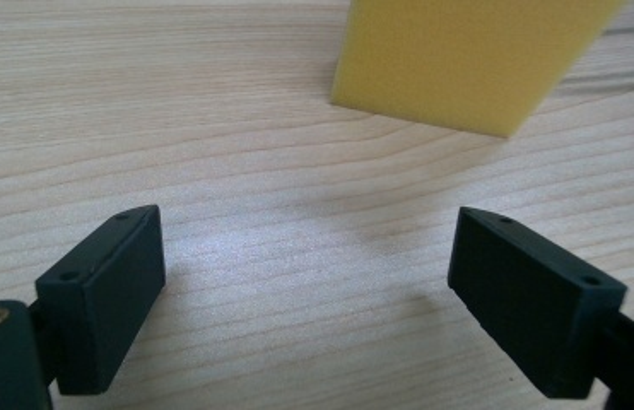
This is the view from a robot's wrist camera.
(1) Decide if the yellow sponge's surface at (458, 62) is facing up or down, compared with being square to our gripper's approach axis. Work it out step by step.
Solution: Normal (right, down, forward): [-0.16, 0.83, -0.54]
Fingers: [-0.11, -0.30, 0.95]
Result: Down
